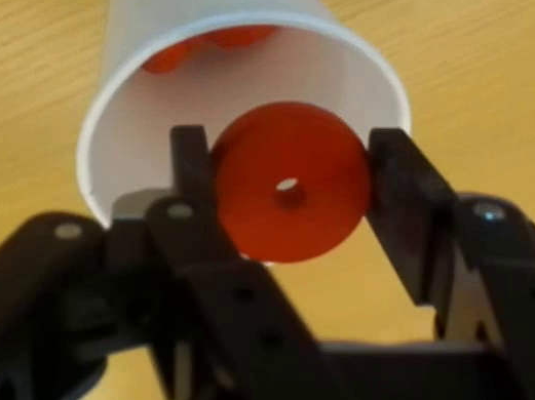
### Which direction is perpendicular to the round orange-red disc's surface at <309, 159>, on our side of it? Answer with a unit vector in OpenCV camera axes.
x=0.17, y=0.42, z=-0.89

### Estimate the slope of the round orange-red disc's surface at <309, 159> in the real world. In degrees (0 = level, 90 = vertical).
22 deg

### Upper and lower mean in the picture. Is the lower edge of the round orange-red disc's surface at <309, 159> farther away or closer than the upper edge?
Farther away

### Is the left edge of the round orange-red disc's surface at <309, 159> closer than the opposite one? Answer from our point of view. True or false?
True

